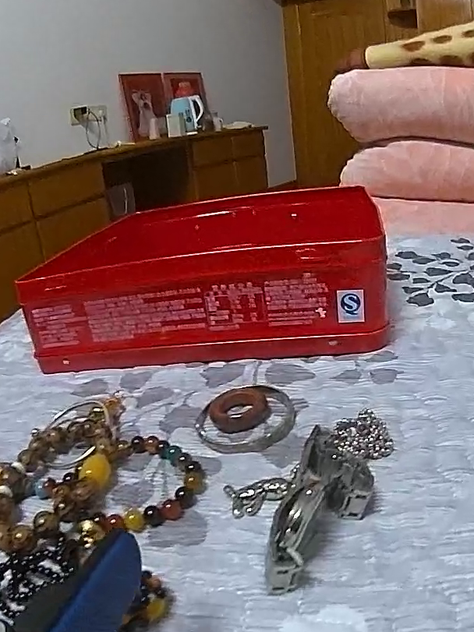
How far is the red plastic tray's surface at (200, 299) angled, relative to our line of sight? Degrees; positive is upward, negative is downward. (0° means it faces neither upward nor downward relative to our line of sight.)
-21

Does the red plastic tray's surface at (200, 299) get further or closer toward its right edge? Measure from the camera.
closer

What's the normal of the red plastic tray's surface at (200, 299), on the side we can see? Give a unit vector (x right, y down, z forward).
(-0.19, 0.38, -0.91)

